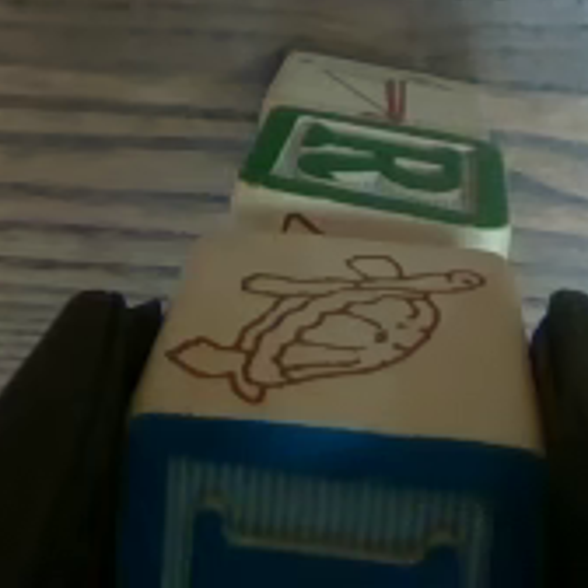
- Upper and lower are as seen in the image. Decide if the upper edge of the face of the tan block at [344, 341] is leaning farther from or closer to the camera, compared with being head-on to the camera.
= Farther.
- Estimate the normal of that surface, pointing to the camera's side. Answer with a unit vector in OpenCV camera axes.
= (0.03, -0.84, -0.55)
